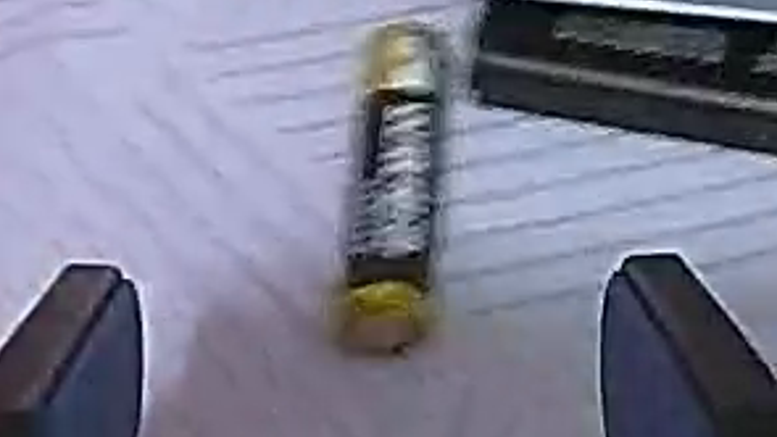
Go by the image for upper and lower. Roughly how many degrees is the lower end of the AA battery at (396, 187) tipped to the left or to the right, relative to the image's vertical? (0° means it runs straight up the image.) left by 6°
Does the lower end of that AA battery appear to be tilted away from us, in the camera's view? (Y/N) N
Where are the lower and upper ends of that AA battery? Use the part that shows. (379, 355) and (413, 19)
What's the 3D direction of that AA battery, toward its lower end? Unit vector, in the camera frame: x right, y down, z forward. (-0.08, 0.80, -0.59)
